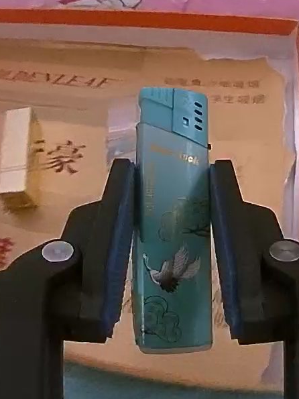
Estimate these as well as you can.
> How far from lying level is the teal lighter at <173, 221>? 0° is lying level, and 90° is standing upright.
24°
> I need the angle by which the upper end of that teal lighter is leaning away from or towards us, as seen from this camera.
4° away
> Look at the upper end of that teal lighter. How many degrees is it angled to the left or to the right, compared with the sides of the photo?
1° right
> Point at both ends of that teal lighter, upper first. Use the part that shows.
<174, 87> and <171, 354>
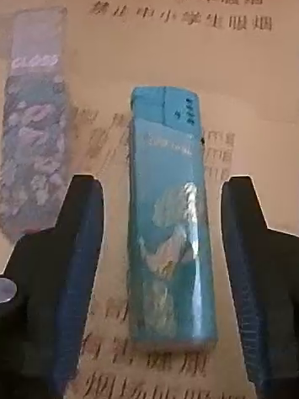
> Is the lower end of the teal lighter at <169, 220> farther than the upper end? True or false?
false
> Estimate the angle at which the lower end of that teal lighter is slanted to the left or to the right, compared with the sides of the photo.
2° right
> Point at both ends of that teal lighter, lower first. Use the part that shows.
<173, 353> and <164, 86>
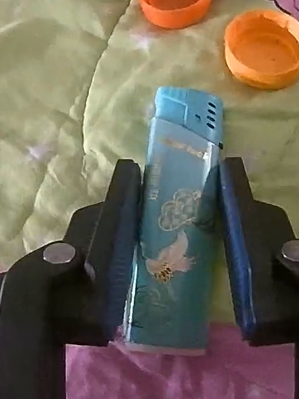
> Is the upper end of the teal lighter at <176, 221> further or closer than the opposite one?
further
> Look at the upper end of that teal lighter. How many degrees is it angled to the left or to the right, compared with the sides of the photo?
5° right
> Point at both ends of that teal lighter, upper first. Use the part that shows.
<187, 88> and <164, 352>
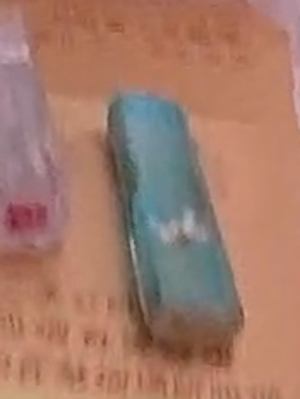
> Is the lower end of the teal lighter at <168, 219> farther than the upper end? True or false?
false
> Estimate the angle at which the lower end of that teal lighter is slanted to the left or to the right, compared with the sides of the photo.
13° right
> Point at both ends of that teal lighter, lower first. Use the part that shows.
<197, 351> and <136, 88>
